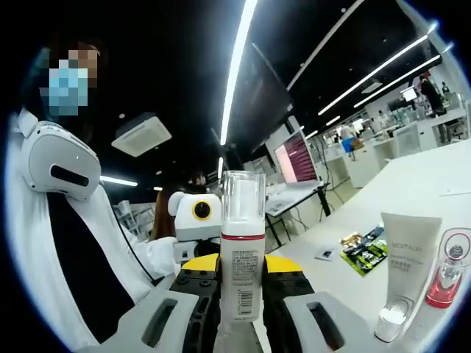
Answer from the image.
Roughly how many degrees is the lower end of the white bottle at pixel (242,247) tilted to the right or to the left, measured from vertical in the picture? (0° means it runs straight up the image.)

Left by 2 degrees

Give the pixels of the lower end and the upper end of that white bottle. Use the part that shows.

(239,322) and (246,171)

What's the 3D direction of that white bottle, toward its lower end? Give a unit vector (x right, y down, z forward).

[-0.06, 0.96, -0.26]

